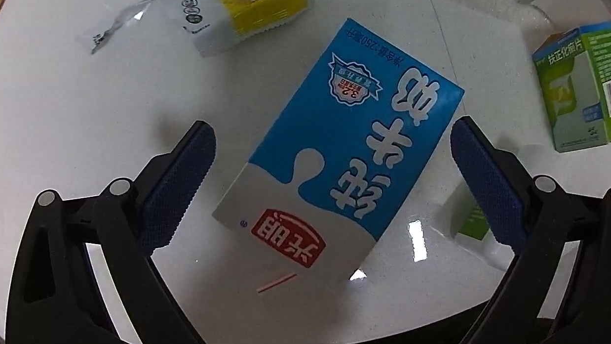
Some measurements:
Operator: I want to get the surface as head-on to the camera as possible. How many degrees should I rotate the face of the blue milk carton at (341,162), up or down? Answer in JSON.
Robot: {"turn": "up", "degrees": 3}
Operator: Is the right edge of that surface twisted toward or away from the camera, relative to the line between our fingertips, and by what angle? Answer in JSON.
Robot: {"direction": "away", "degrees": 2}
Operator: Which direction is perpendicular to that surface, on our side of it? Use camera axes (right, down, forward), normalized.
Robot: (-0.04, 0.09, -1.00)
